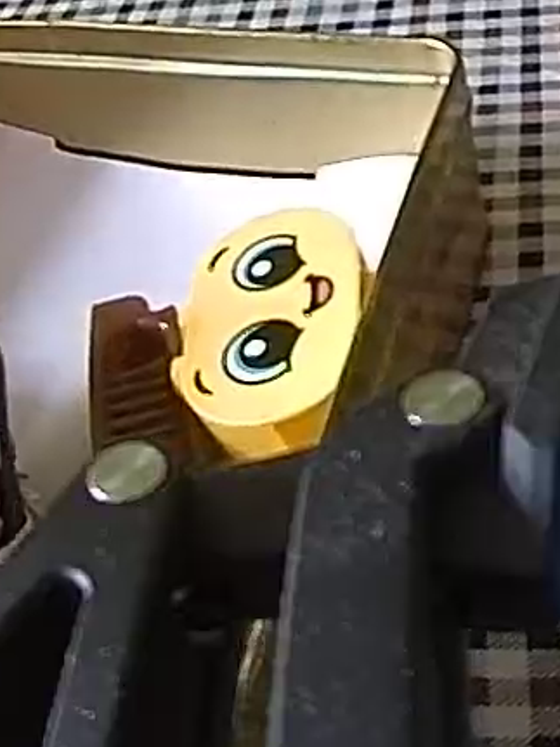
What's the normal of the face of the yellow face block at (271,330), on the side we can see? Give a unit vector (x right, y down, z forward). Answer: (-0.40, -0.65, -0.65)
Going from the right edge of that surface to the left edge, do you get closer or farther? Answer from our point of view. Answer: farther
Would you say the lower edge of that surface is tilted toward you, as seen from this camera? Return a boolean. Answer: true
